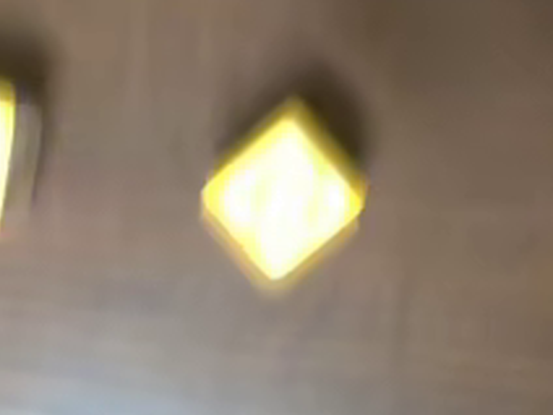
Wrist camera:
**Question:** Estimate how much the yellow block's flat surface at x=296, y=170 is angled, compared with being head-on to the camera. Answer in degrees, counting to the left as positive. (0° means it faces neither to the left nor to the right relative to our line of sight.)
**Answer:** 0

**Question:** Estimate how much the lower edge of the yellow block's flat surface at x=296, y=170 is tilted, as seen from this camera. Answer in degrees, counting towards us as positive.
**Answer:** -1

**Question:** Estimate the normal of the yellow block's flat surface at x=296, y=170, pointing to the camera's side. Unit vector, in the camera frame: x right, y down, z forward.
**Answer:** (-0.01, 0.06, -1.00)

